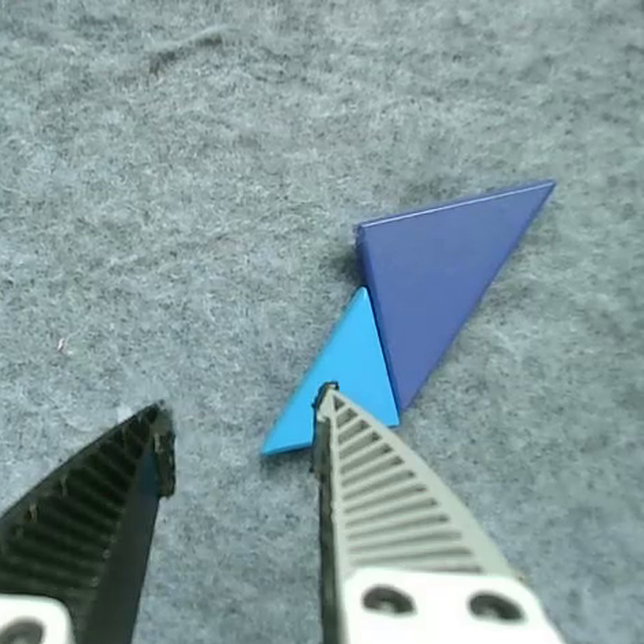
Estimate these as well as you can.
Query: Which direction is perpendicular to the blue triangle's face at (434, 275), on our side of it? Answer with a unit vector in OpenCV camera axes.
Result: x=0.13, y=0.00, z=-0.99
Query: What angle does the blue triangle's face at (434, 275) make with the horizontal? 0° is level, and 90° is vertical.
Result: 2°
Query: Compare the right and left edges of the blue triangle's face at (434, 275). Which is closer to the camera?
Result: the left edge
